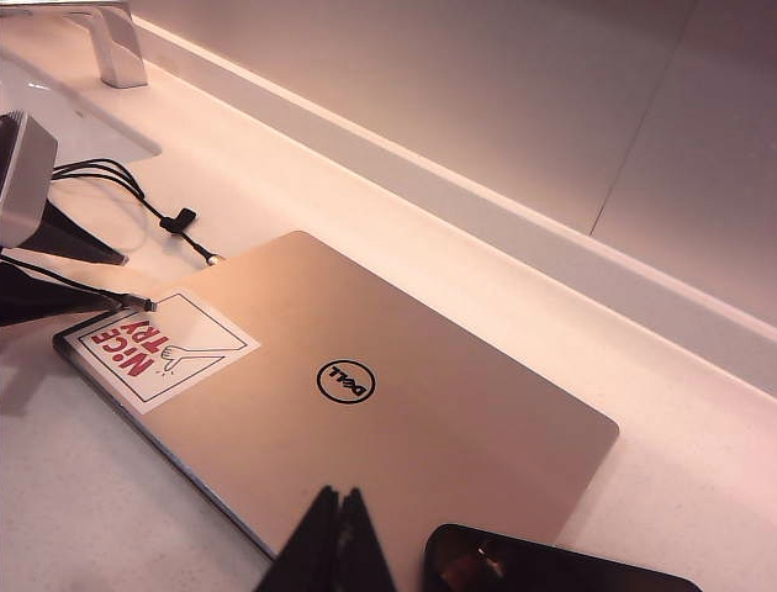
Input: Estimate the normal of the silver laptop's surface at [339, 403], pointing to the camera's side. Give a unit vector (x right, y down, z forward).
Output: (0.17, -0.78, -0.60)
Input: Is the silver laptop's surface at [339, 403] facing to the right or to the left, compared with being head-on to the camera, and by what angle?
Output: Right by 8°
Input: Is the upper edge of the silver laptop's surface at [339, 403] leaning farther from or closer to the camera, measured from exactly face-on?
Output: Farther
